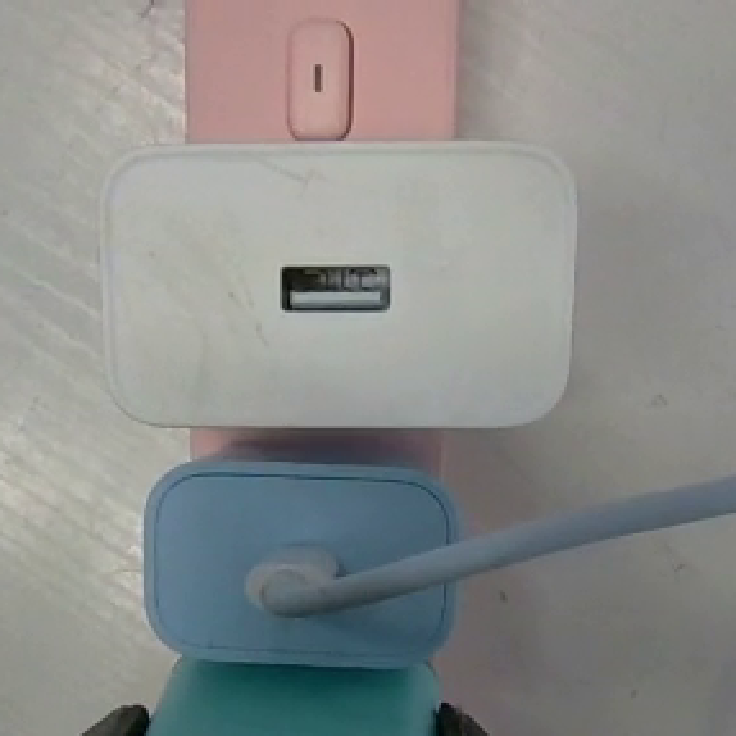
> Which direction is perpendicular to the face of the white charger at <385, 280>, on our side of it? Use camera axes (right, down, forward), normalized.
(-0.01, -0.03, -1.00)
